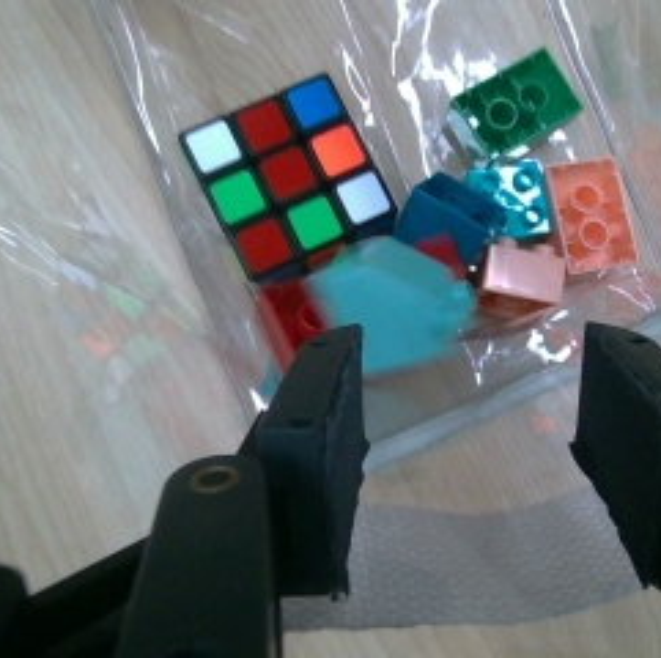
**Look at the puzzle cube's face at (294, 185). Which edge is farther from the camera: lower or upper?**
upper

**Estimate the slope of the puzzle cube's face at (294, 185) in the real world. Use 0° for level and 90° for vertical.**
1 degree

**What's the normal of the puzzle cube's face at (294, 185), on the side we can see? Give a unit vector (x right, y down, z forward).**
(-0.02, -0.07, -1.00)

